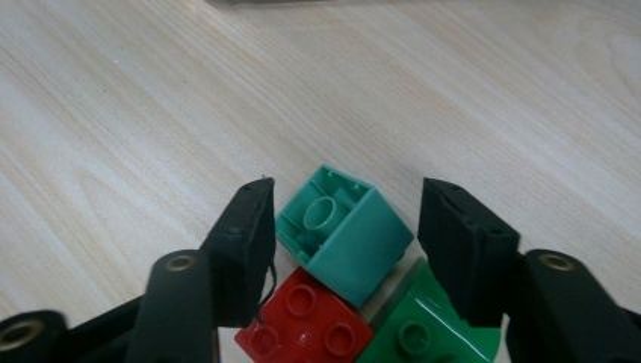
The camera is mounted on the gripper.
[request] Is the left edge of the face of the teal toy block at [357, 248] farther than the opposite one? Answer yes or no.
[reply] No
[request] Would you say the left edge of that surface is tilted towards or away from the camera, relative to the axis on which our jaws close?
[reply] Towards
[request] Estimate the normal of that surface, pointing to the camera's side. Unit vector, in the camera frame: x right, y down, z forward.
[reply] x=0.49, y=0.25, z=-0.84
